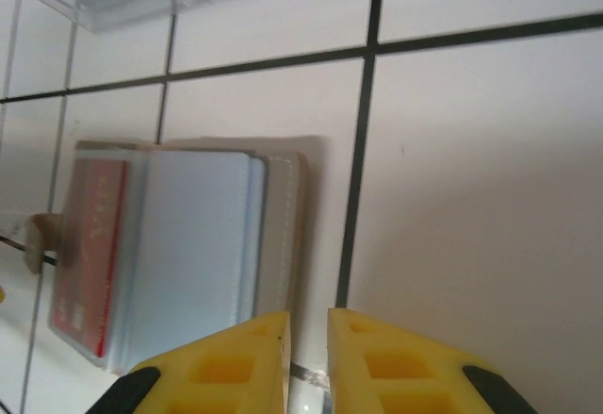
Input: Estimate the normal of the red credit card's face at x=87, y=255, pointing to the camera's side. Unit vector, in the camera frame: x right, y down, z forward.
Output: x=-0.58, y=-0.07, z=-0.81
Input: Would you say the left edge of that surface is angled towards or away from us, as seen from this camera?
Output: away
